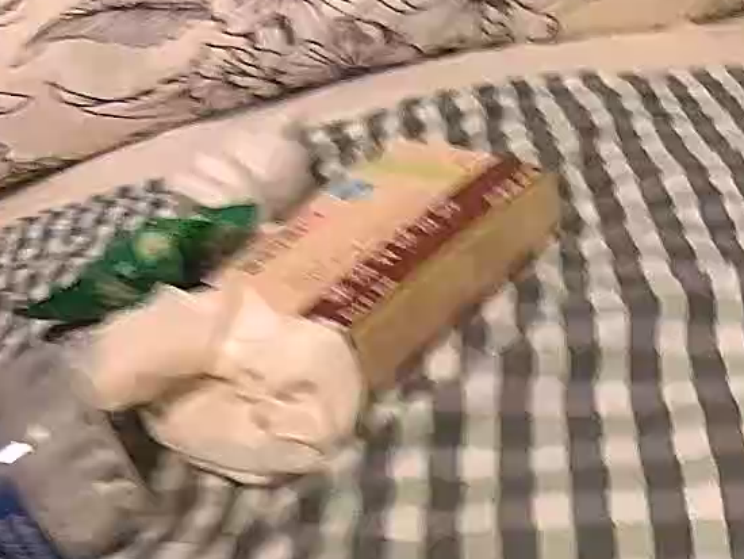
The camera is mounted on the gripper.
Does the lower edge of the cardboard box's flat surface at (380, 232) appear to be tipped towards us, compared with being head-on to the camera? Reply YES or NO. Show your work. Normal (right, down, forward): [-0.24, -0.79, -0.56]
Result: YES
